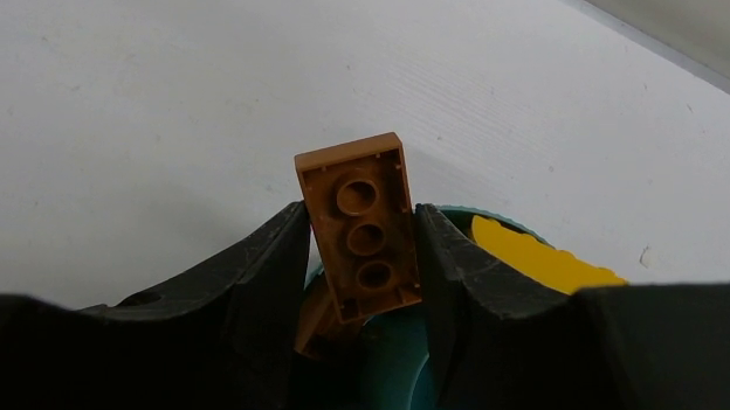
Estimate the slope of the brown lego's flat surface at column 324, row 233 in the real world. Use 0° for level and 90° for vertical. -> 36°
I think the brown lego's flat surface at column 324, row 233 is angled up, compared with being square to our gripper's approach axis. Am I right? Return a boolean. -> True
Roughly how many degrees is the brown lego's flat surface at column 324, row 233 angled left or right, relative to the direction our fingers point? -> 8° right
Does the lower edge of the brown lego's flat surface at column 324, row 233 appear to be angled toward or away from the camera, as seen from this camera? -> Away
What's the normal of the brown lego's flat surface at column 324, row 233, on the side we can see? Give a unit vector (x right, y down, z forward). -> (0.10, 0.41, -0.91)
